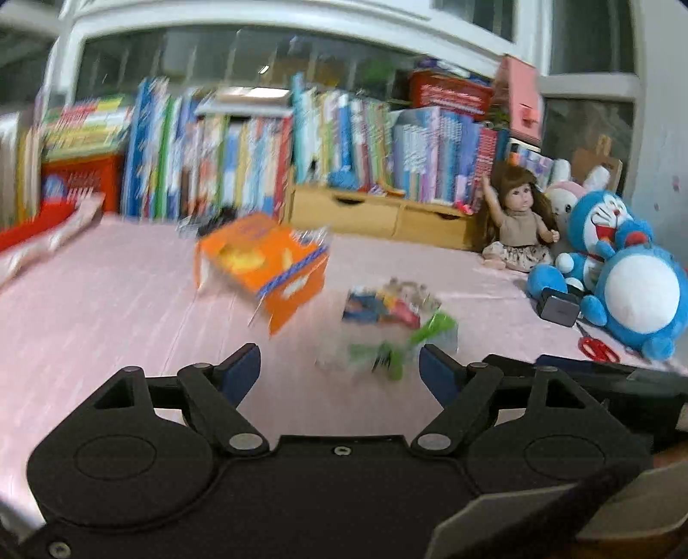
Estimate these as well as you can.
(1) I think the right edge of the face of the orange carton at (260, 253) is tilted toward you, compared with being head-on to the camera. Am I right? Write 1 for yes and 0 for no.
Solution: 0
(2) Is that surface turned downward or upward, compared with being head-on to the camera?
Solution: up
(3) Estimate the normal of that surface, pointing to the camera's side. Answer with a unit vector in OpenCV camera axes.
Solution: x=0.48, y=-0.70, z=-0.53
